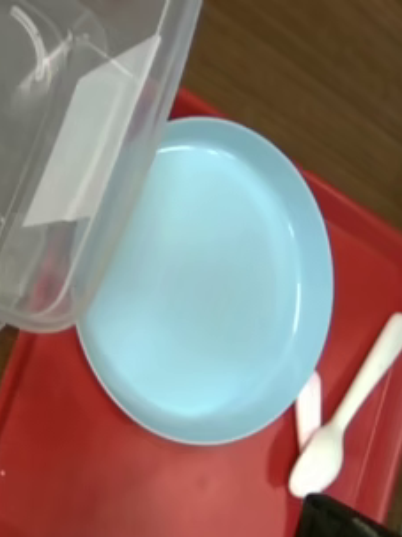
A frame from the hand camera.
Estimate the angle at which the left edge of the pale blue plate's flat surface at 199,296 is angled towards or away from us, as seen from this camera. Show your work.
Normal (right, down, forward): (0.63, -0.06, -0.78)
Result: 39 degrees towards us

